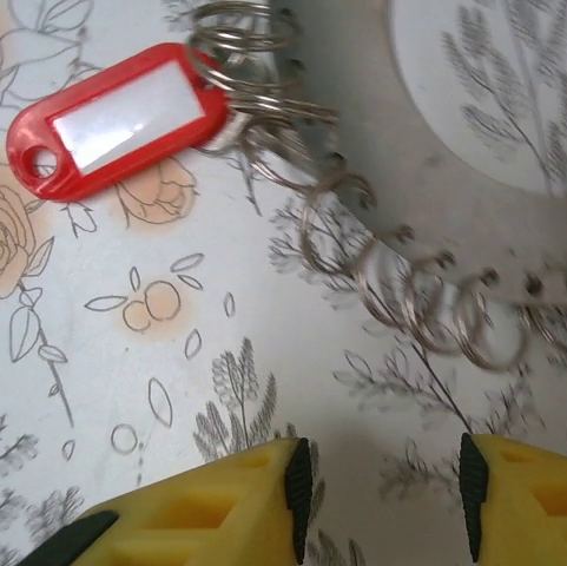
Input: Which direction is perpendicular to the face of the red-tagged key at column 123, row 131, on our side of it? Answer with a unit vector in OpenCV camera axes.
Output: (-0.18, -0.09, -0.98)
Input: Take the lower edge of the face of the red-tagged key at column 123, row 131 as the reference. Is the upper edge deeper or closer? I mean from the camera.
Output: deeper
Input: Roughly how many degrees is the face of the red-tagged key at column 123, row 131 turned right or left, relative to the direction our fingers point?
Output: right by 2 degrees
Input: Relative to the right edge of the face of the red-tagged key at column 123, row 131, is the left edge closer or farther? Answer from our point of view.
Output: farther
